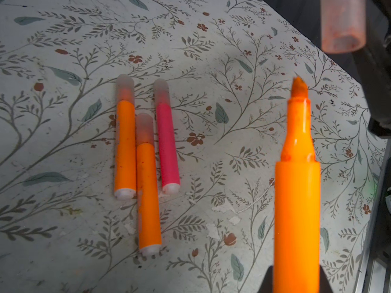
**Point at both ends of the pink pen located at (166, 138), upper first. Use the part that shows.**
(159, 78) and (172, 194)

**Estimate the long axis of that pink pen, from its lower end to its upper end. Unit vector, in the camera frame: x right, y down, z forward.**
x=-0.13, y=-0.84, z=0.52

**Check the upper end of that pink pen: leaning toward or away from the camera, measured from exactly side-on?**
away

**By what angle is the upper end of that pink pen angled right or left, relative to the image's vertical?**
left by 6 deg

